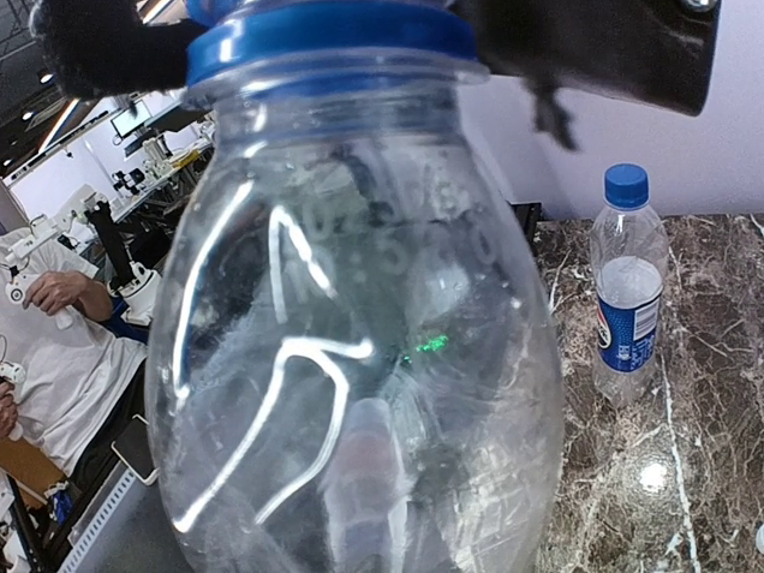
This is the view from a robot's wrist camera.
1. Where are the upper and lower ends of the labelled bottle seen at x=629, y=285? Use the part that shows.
x=621, y=164 and x=622, y=407
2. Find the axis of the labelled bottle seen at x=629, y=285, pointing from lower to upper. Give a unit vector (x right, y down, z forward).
[-0.34, -0.80, -0.50]
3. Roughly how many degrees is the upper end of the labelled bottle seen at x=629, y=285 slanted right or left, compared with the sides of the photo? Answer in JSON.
{"direction": "none", "degrees": 0}
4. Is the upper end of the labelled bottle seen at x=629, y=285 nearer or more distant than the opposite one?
Nearer.
